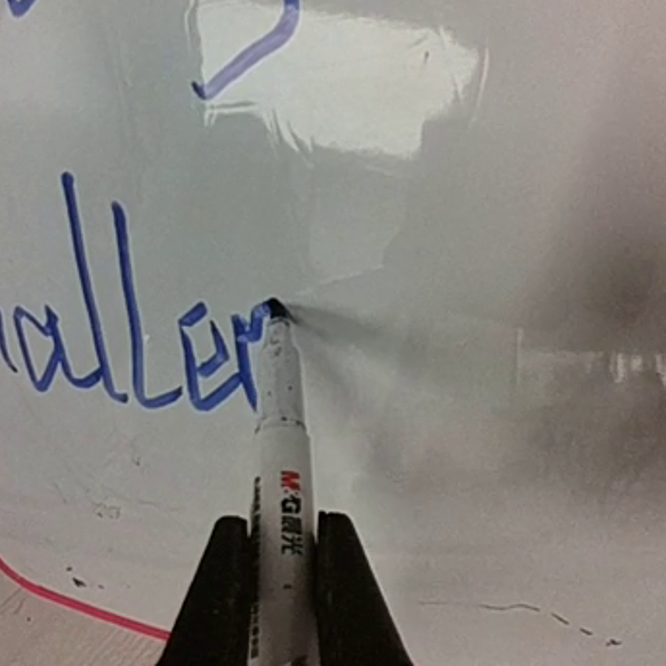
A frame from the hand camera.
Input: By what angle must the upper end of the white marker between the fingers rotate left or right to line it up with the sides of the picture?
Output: turn it right by 1°
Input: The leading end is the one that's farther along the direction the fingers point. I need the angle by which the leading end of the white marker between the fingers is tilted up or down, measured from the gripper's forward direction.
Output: 0°
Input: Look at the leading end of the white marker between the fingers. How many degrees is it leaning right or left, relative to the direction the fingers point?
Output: left by 1°
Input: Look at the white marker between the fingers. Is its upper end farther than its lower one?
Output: yep
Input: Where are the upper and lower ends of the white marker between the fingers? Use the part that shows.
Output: (278, 300) and (287, 665)
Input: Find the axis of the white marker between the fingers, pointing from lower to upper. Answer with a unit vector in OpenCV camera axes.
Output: (-0.08, -0.60, 0.79)
